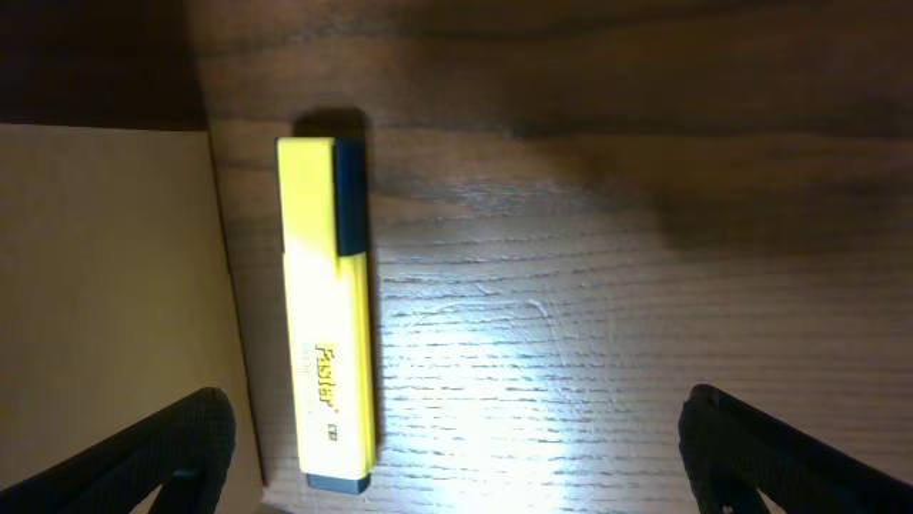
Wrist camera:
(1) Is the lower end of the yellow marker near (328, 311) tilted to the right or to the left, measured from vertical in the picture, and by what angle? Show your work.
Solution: Ends: lower (336, 497); upper (322, 137)
Result: to the right by 2 deg
